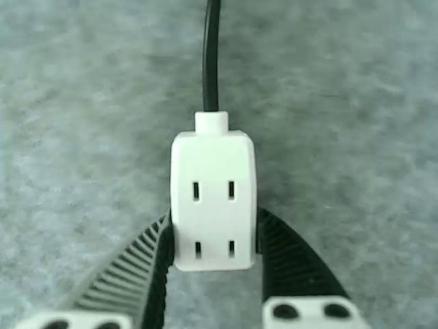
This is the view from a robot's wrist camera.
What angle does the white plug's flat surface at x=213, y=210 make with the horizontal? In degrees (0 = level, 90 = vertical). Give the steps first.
Normal (right, down, forward): (0.00, 0.18, -0.98)
Up: (0.04, 0.23, -0.97)
Result: 4°
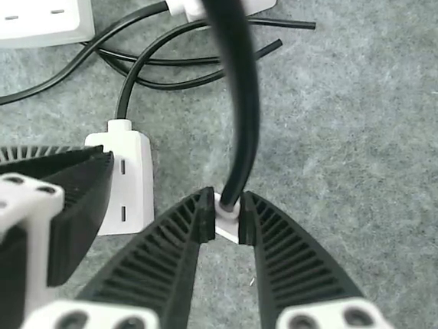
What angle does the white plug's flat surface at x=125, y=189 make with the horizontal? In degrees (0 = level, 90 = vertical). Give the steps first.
Normal (right, down, forward): (-0.01, -0.17, -0.98)
Up: (-0.15, -0.08, -0.99)
Result: 10°
